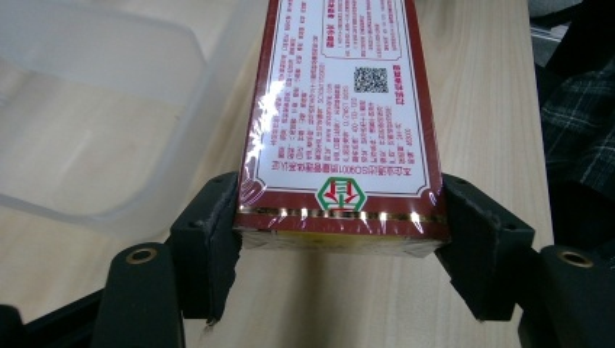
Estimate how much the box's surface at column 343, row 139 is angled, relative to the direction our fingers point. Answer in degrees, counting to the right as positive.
1
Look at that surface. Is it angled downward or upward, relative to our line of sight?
Upward.
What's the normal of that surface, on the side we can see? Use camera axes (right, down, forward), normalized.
[0.01, -0.40, -0.92]
